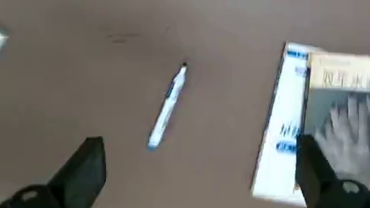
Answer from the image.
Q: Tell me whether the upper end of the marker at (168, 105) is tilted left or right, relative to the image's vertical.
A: Right.
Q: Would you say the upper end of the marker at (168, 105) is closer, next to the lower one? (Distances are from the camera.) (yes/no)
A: Yes.
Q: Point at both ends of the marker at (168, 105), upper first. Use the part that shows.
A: (185, 63) and (150, 150)
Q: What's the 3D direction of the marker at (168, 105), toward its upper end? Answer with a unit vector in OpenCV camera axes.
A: (0.35, -0.89, -0.28)
